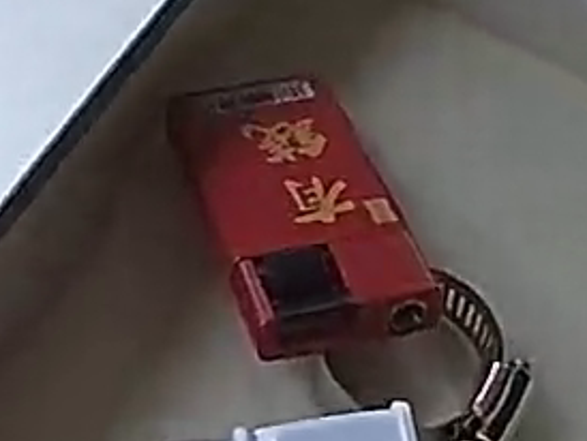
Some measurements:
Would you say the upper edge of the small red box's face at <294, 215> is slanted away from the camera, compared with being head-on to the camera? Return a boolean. True
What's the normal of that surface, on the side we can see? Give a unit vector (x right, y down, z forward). (0.02, -0.75, -0.67)
